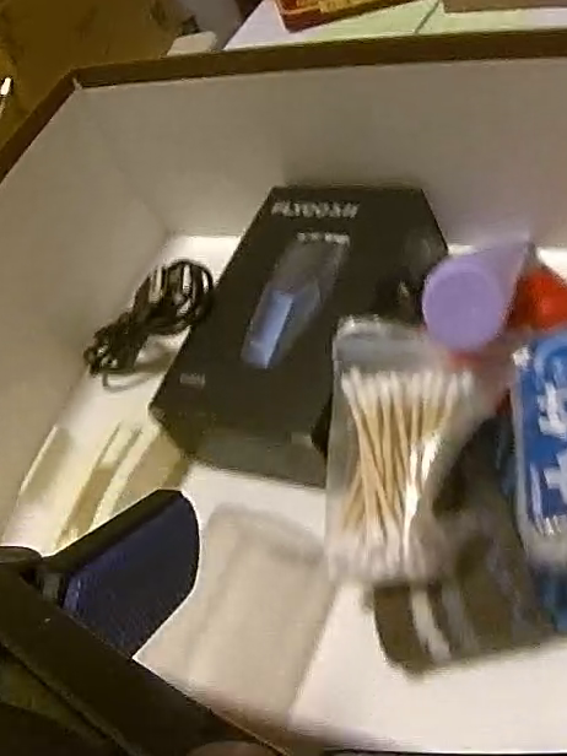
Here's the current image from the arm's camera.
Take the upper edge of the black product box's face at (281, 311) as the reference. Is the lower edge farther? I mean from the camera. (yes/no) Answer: no
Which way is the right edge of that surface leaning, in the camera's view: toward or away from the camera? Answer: toward
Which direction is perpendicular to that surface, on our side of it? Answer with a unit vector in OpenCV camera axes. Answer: [-0.39, -0.57, -0.72]
